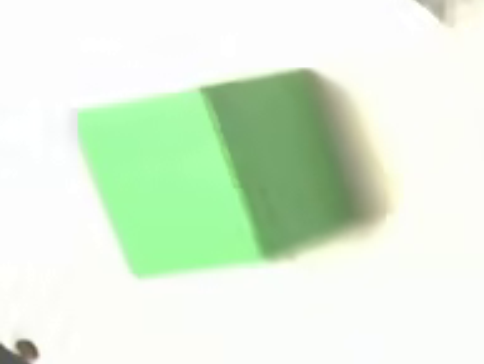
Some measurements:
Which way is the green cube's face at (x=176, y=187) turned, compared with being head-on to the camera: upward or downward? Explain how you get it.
Normal (right, down, forward): (-0.59, 0.20, -0.78)
Result: Downward

